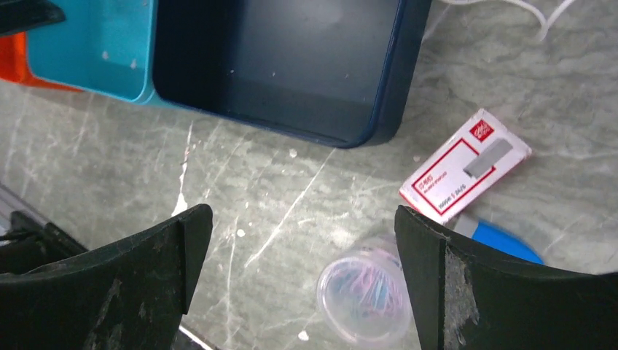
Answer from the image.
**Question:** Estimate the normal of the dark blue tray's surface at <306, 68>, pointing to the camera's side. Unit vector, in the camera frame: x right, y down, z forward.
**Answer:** x=-0.46, y=0.11, z=-0.88

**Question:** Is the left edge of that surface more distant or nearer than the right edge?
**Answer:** more distant

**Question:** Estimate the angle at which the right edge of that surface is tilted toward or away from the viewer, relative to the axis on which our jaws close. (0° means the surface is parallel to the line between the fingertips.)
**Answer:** toward the viewer by 26 degrees

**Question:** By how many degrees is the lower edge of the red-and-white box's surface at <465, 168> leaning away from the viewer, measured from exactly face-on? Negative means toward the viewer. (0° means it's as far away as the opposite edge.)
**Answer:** 4

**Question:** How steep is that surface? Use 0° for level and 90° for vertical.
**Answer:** 1 degree

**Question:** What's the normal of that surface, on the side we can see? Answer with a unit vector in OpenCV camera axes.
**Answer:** x=-0.47, y=0.09, z=-0.88

